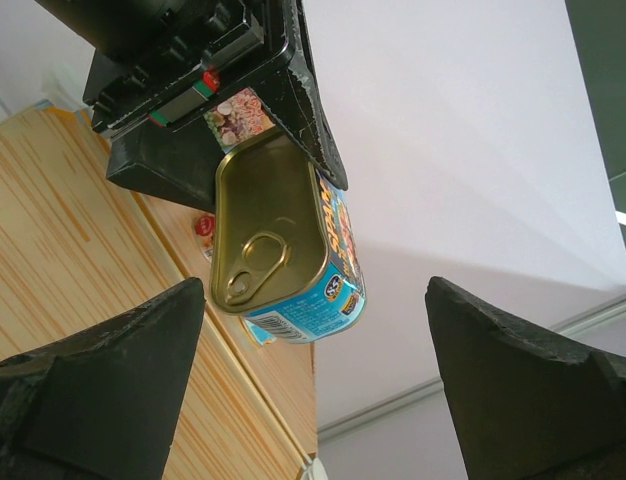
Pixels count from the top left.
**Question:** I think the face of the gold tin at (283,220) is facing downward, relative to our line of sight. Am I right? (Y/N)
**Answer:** N

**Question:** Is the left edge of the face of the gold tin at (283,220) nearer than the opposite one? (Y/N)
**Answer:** N

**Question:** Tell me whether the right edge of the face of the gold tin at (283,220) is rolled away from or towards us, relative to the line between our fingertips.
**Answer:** Towards us

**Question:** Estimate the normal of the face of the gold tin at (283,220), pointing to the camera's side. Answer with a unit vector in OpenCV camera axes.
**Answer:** (-0.43, -0.48, -0.77)

